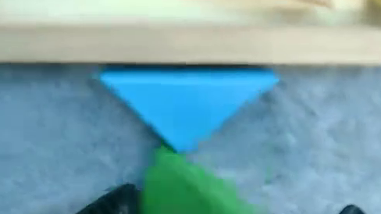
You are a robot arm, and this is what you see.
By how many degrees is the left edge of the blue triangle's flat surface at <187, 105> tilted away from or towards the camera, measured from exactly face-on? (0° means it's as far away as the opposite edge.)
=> 10 degrees towards
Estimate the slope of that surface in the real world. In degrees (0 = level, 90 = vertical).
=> 2 degrees
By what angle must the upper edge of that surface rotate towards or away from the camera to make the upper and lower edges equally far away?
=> turn it 28 degrees away from the camera
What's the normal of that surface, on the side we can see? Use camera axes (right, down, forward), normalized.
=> [0.16, 0.47, -0.87]
